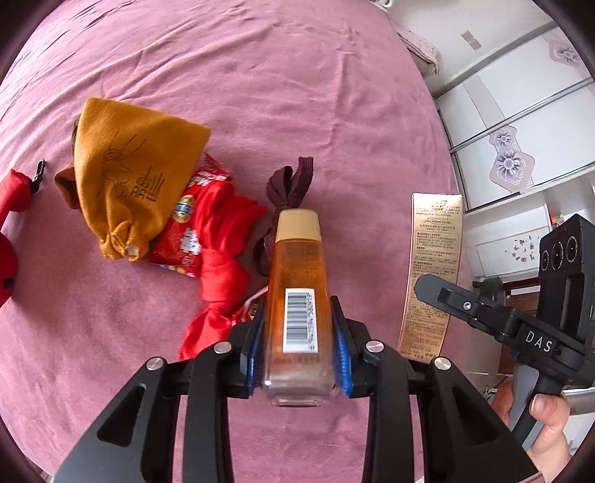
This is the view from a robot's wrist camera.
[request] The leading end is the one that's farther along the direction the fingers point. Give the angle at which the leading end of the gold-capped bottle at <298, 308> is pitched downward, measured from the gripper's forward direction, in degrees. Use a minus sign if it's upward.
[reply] -28
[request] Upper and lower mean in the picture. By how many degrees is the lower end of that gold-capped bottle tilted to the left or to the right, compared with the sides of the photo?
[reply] 0°
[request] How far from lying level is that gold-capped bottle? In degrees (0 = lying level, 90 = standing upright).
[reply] 31°
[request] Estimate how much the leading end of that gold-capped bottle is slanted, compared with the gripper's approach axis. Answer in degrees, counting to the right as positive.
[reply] 0
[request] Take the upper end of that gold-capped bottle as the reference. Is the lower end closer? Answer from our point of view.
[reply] yes
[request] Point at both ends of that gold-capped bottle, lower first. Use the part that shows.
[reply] <298, 406> and <298, 209>
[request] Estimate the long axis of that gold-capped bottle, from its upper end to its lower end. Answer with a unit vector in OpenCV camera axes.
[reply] x=0.00, y=0.67, z=-0.75
